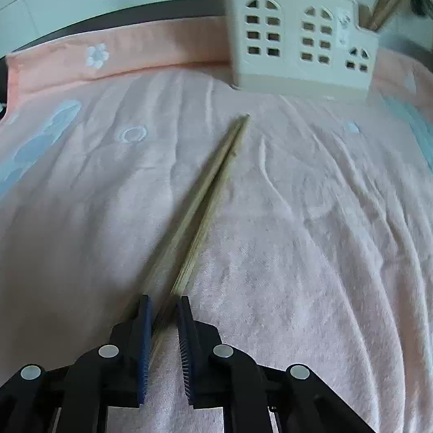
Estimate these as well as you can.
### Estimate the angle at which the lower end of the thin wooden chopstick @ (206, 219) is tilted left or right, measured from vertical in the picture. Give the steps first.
Ends: lower (162, 323); upper (245, 114)
Result: left by 22°

